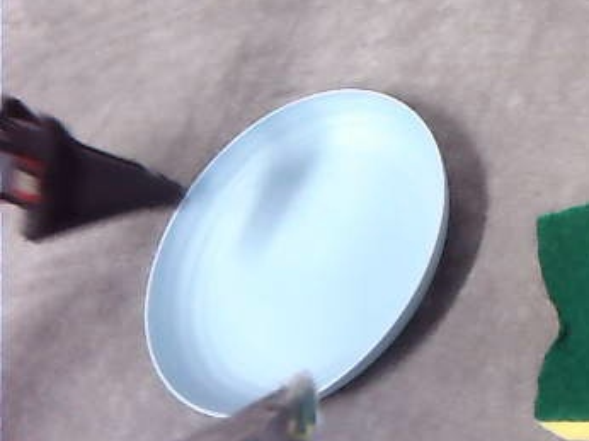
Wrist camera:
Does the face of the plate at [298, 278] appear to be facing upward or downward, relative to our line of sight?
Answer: Upward
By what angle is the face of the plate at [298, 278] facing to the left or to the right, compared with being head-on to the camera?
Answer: To the left by 43°
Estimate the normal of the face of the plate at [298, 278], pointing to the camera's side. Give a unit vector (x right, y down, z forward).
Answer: (-0.63, -0.43, -0.65)
